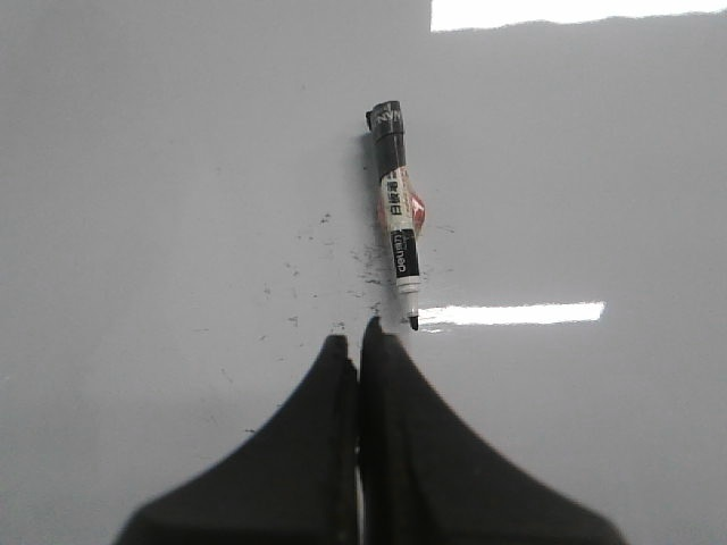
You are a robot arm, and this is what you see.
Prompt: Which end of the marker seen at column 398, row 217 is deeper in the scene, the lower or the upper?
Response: upper

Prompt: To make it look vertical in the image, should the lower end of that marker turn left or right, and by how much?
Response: turn it left by 7°

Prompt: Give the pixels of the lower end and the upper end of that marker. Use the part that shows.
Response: column 413, row 330 and column 384, row 102

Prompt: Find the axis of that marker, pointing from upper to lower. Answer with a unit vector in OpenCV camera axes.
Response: (0.11, 0.99, -0.11)

